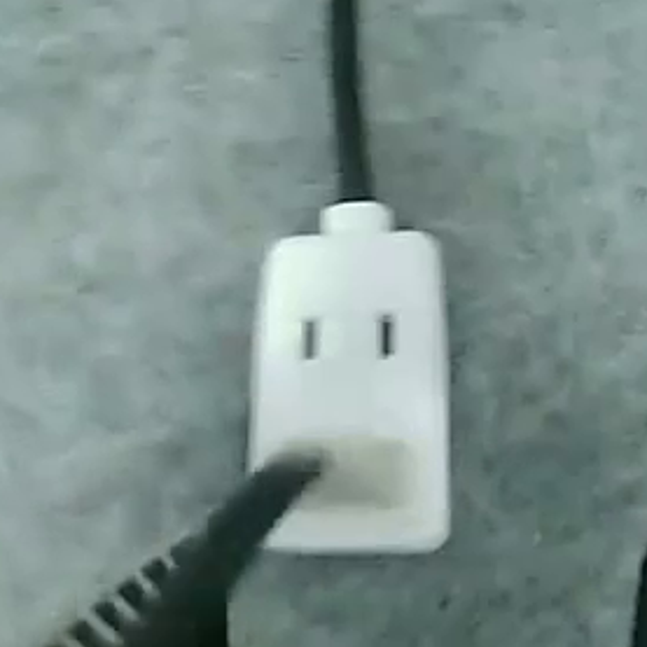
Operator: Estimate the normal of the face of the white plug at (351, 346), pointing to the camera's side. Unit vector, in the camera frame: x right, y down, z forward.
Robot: (-0.13, -0.40, -0.91)
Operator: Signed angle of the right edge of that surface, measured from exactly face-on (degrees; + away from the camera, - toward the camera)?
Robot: -7
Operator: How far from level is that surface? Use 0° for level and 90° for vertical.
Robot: 5 degrees.
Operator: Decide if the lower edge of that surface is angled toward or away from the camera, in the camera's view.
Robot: Toward.
